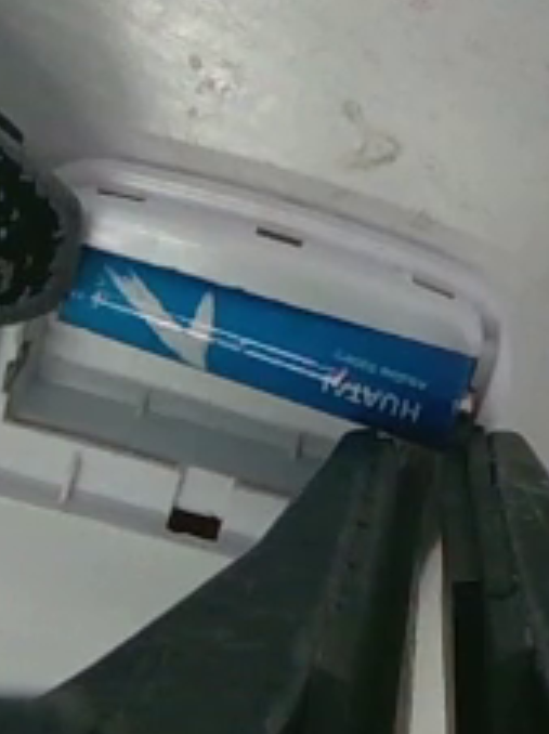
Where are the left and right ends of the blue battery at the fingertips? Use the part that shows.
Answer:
<70, 283> and <464, 408>
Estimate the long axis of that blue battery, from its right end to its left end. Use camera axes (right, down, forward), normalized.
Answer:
[-0.95, -0.30, 0.05]
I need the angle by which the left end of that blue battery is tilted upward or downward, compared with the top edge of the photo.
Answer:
up by 18 degrees
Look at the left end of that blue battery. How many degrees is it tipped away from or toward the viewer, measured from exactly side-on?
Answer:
away by 3 degrees
